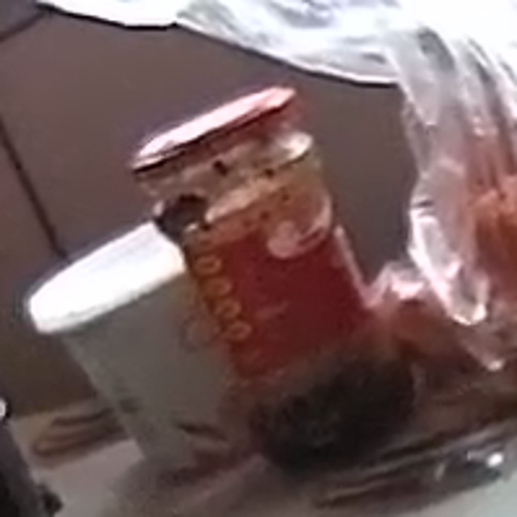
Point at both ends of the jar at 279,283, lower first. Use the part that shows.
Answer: 349,459 and 212,107
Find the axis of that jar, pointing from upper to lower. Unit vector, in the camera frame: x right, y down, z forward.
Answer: (0.37, 0.91, 0.20)
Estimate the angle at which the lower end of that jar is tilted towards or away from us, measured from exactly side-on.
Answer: 13 deg away from us.
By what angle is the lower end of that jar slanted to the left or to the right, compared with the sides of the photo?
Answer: 21 deg to the right.
